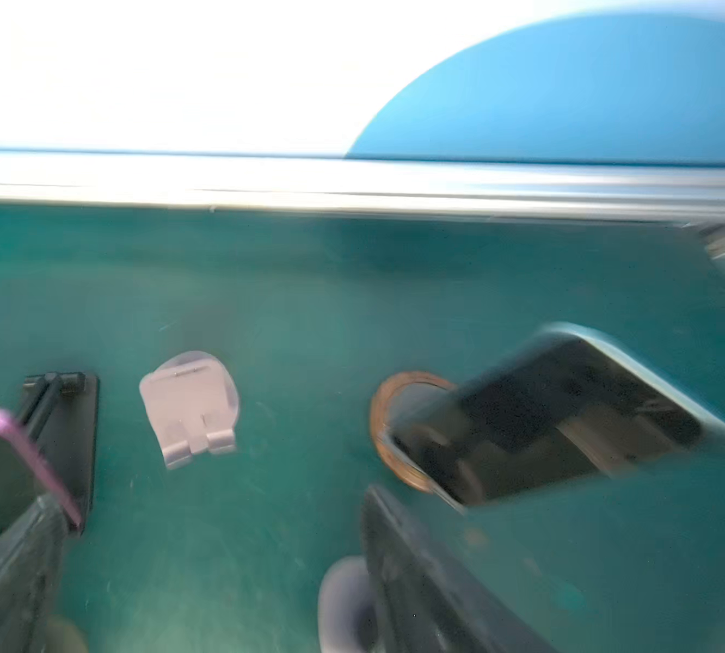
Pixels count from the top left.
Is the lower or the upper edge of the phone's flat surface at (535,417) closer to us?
the upper edge
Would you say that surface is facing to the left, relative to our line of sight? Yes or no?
yes
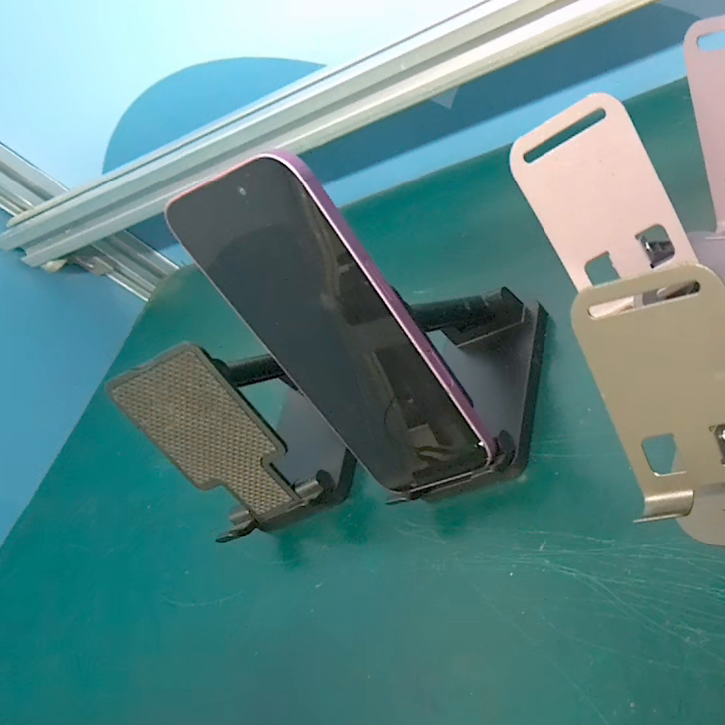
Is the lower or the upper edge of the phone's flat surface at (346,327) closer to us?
the upper edge
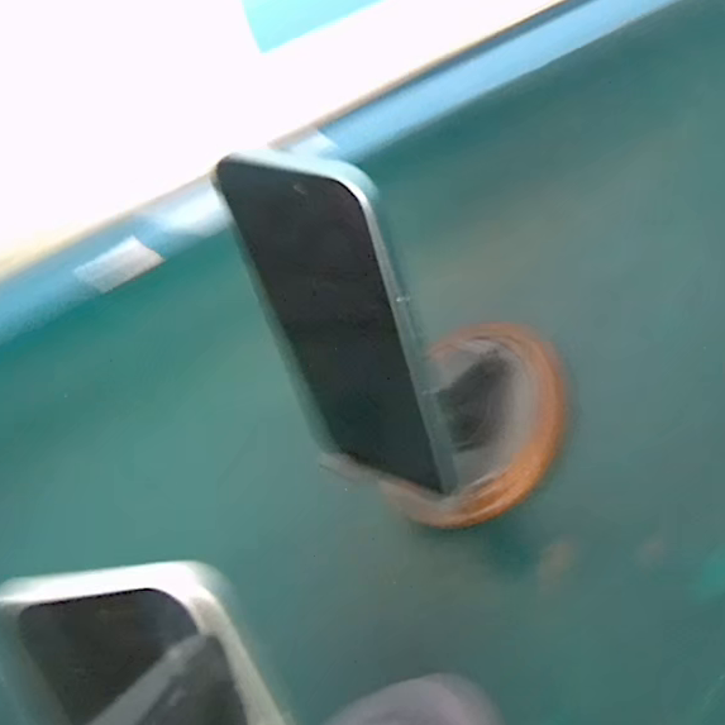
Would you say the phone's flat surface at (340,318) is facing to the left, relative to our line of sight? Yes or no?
yes
